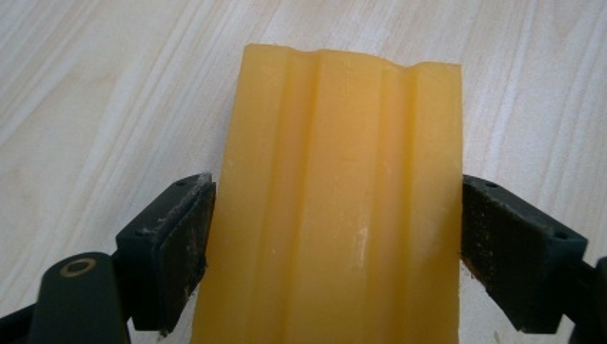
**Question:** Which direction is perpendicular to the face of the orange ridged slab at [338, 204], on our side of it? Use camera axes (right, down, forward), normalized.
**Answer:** (-0.01, -0.24, -0.97)

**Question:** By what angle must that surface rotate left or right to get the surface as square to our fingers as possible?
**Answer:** Turn it 1 degree right

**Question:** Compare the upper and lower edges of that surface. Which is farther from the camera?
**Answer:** The upper edge

